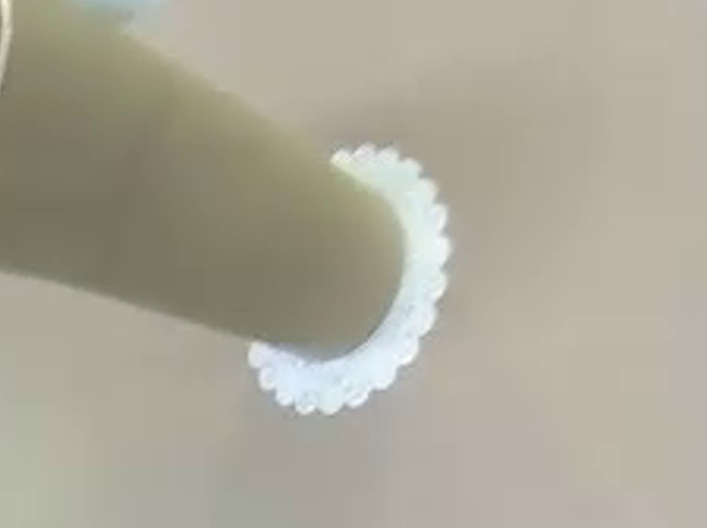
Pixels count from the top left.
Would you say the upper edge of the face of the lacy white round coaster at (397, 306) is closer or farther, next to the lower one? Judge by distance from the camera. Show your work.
Normal (right, down, forward): [-0.68, -0.33, -0.66]
Result: farther
